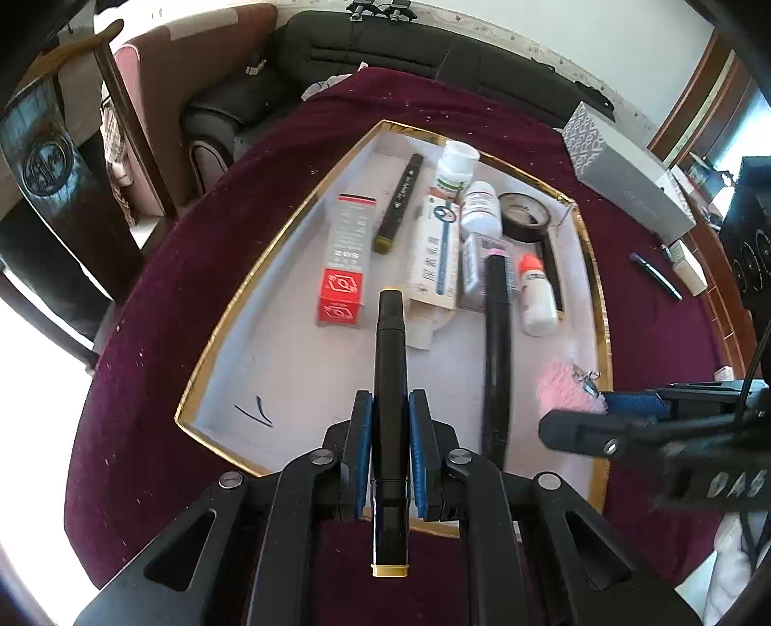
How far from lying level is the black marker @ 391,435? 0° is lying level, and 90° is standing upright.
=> 15°
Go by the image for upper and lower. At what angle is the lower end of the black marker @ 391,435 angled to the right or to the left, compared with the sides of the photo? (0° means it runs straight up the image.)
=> 0°
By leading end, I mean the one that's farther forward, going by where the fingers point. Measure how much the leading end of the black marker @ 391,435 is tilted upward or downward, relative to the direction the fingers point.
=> 33° up
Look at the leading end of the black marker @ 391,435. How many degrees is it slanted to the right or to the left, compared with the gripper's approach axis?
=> 1° right
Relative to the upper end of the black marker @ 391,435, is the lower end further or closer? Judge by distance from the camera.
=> Closer
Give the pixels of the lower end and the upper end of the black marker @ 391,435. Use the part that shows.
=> 390,577 and 390,290
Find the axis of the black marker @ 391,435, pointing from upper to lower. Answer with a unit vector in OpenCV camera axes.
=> x=-0.01, y=0.72, z=-0.69
